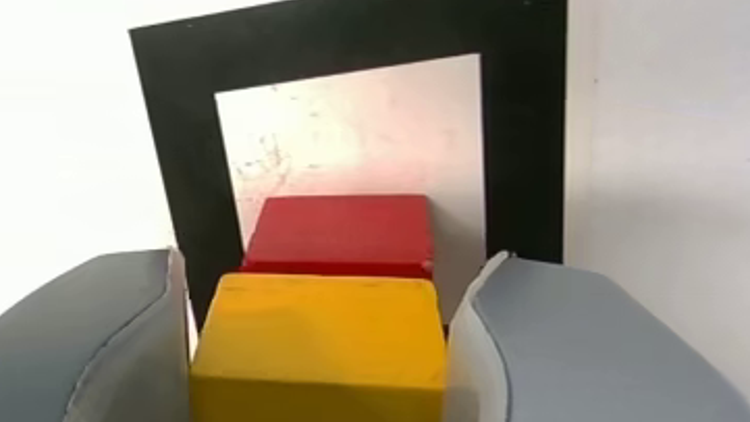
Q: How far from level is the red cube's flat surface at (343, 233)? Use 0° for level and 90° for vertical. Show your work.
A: Normal (right, down, forward): (0.01, -0.94, -0.34)
Up: (-0.01, 0.38, -0.92)
Result: 88°
